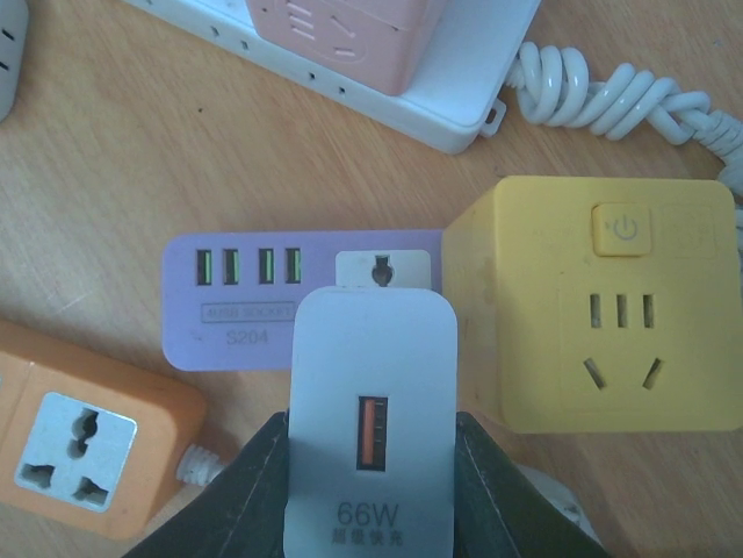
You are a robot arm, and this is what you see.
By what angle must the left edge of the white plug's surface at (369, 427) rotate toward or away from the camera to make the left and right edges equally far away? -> 0°
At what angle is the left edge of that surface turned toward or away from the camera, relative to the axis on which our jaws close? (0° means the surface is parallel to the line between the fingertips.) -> 0°
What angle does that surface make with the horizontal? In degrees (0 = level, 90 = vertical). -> 3°
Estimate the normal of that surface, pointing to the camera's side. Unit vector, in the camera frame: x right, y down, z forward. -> [0.00, -0.05, -1.00]
